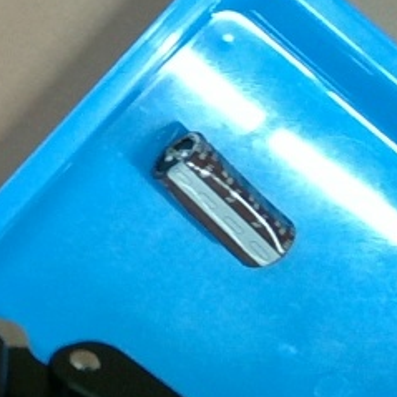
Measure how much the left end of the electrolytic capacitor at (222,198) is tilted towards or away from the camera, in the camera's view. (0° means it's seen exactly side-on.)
25 deg towards the camera
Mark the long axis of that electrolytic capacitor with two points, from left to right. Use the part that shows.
(168,146) and (281,256)
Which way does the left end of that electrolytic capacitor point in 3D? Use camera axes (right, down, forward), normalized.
(-0.63, -0.66, -0.40)
